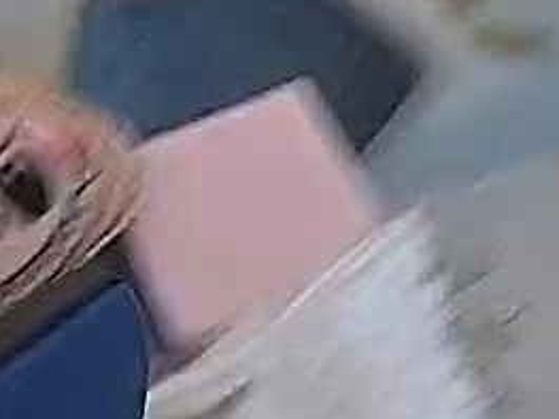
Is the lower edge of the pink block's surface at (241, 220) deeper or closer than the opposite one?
closer

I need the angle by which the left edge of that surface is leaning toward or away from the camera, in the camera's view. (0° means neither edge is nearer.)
away by 6°

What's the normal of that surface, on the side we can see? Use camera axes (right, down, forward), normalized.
[-0.08, -0.53, -0.84]

